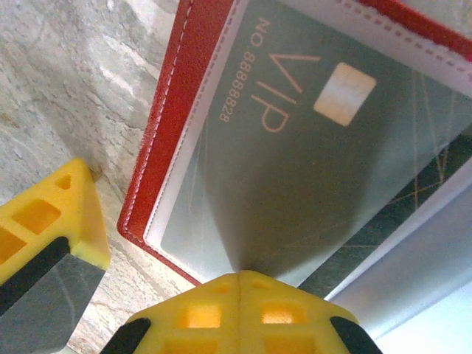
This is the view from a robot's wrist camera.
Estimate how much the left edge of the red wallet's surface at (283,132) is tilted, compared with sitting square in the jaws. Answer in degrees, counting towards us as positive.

-22

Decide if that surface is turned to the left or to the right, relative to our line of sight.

left

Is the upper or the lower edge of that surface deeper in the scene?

lower

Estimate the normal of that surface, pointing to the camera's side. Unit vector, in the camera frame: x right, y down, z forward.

[-0.37, 0.40, -0.84]

